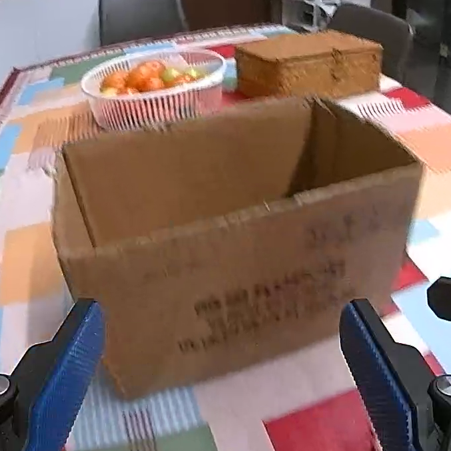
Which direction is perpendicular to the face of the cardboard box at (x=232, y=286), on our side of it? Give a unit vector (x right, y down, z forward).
[0.31, 0.58, -0.75]
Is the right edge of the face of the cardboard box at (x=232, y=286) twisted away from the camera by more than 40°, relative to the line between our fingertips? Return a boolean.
False
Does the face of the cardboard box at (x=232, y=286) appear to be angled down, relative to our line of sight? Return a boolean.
True
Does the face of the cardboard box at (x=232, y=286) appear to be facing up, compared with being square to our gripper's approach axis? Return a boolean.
False
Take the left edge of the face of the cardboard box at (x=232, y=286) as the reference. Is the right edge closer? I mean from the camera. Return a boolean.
False
